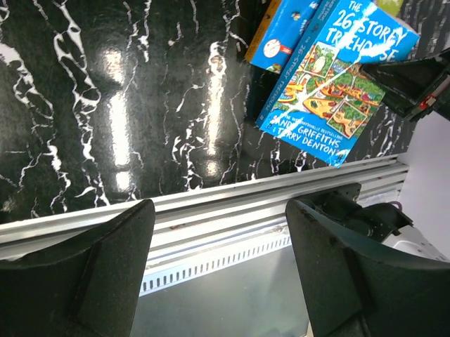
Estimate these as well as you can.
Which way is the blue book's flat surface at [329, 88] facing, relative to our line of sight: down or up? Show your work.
Normal (right, down, forward): (0.11, 0.51, -0.86)
Result: Down
